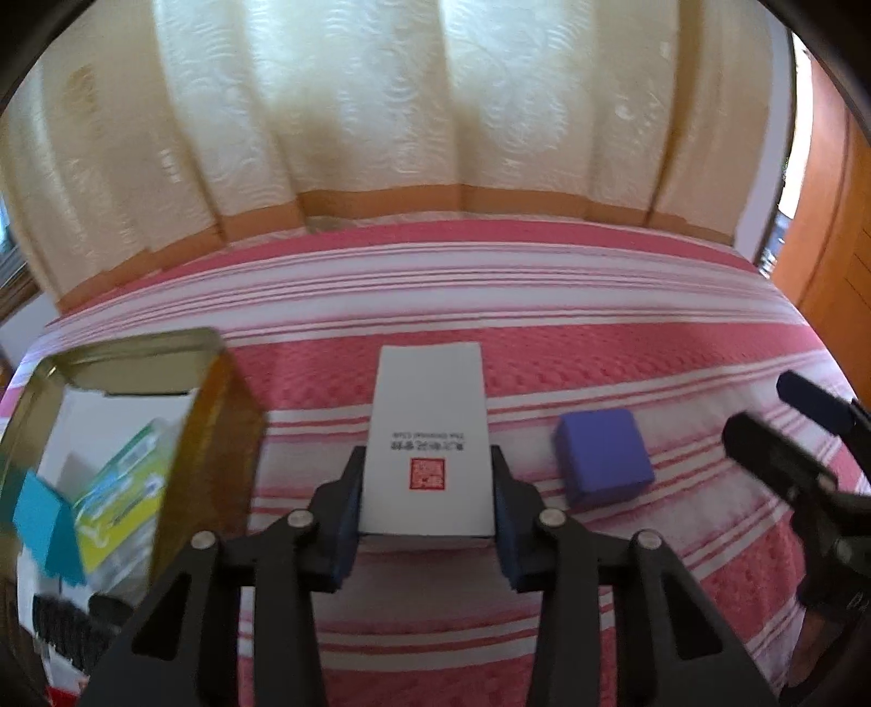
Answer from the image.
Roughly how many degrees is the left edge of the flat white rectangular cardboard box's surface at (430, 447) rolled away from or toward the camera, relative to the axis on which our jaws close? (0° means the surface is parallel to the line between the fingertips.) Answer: Away by 2 degrees.
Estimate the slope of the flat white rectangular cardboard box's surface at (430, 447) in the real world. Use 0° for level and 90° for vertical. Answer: 3 degrees.
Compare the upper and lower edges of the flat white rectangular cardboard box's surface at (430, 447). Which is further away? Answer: Upper.
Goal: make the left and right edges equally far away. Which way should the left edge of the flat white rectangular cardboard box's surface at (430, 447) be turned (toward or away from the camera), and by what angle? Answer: Turn it toward the camera by 1 degree.
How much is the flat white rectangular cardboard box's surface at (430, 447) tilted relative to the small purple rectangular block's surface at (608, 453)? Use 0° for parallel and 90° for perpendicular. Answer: 4 degrees.
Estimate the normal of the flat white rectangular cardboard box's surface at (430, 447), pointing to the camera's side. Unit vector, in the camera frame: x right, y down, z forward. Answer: x=-0.01, y=-0.67, z=-0.74
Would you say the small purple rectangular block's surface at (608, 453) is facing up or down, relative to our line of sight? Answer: Up.
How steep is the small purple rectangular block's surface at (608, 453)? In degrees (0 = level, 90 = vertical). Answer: 1 degree.
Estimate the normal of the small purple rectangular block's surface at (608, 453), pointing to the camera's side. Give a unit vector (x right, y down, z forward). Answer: x=0.03, y=-0.71, z=-0.70
